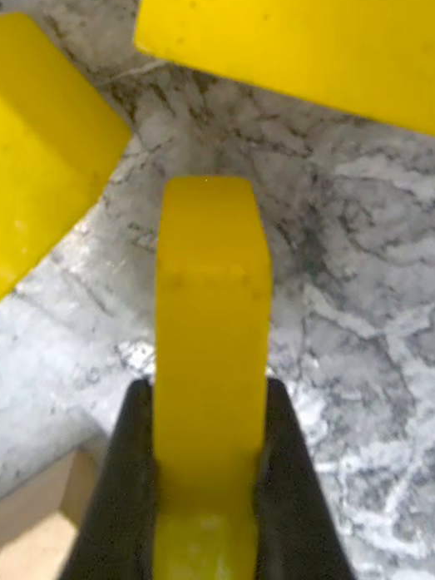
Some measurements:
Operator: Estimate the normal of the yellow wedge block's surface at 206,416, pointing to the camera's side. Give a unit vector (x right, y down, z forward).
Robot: (0.05, 0.53, -0.85)
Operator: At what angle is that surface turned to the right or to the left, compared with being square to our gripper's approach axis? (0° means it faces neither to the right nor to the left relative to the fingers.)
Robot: 0 degrees
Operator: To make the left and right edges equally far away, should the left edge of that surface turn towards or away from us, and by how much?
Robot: Turn it 2 degrees away from us
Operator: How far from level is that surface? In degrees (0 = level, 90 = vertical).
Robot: 3 degrees
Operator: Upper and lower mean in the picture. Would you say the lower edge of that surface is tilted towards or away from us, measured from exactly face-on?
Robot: Away
